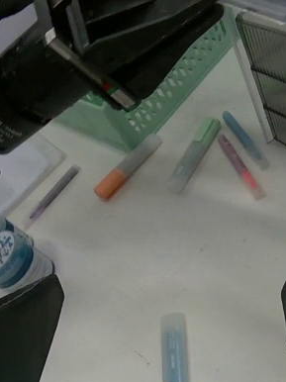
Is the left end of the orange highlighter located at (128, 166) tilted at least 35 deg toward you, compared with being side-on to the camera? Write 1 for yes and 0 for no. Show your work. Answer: Ends: left (98, 196); right (158, 136)
Axis, right to left (right, down, forward): [-0.67, 0.69, -0.28]
Result: 0
